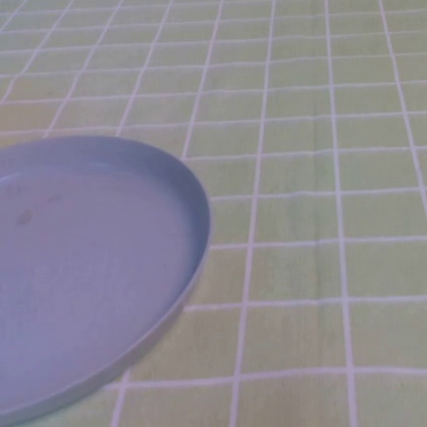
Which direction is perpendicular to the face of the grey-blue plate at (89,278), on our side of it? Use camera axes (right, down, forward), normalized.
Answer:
[-0.14, -0.72, -0.68]
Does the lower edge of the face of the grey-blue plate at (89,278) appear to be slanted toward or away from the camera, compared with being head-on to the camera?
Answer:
toward
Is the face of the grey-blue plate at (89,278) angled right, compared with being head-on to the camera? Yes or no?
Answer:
no
